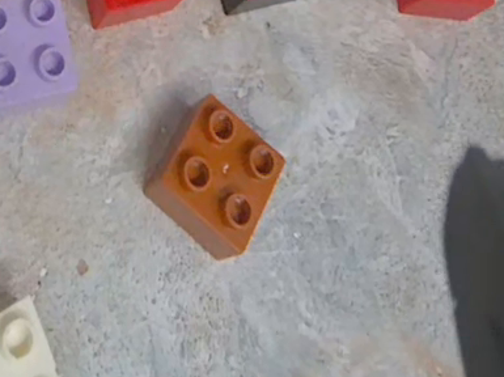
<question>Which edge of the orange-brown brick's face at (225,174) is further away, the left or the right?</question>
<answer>The right edge.</answer>
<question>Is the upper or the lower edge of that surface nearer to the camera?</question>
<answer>The lower edge.</answer>
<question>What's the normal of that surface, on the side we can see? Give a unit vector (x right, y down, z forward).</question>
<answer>[0.30, -0.14, -0.94]</answer>
